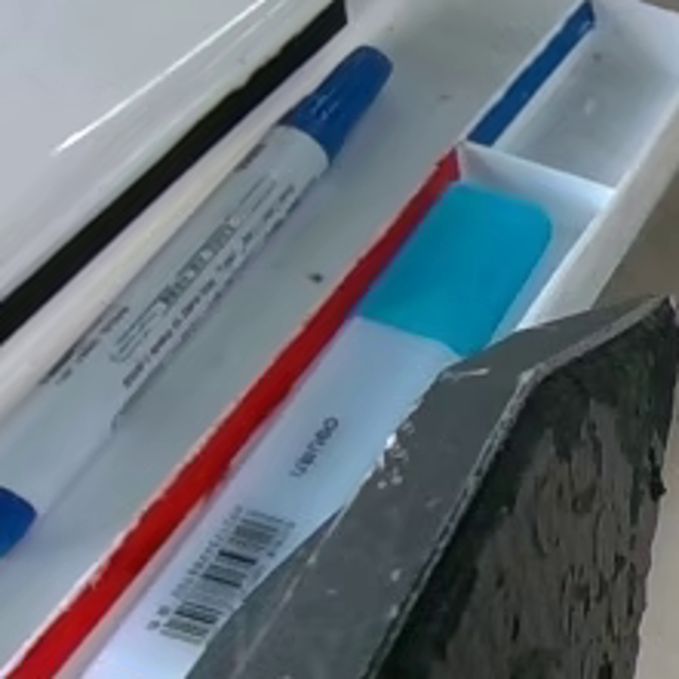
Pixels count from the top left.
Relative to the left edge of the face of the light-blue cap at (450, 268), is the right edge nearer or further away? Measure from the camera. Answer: nearer
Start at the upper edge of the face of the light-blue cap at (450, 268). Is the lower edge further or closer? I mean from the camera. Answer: closer
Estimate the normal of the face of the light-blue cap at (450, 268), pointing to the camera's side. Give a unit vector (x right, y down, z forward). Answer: (-0.17, -0.62, -0.77)
